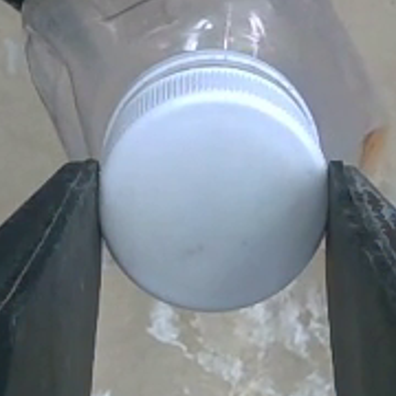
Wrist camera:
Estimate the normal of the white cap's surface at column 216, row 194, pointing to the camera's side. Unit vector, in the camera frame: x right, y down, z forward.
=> x=0.03, y=0.35, z=-0.94
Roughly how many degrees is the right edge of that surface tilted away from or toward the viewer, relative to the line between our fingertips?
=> away by 4 deg
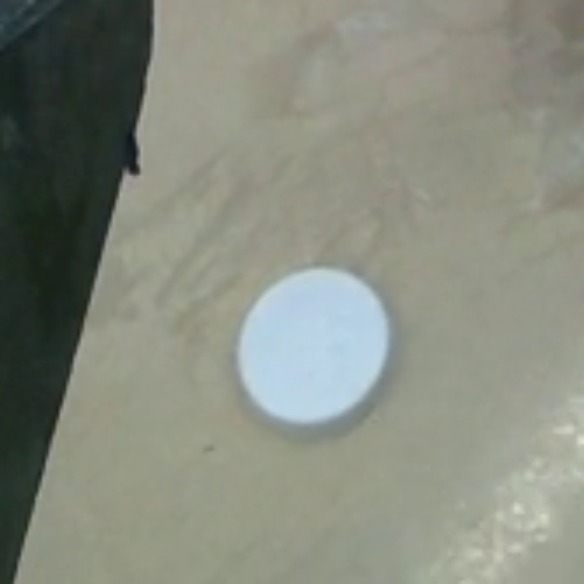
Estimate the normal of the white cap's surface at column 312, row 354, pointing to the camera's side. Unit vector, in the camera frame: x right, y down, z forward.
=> x=-0.17, y=-0.30, z=-0.94
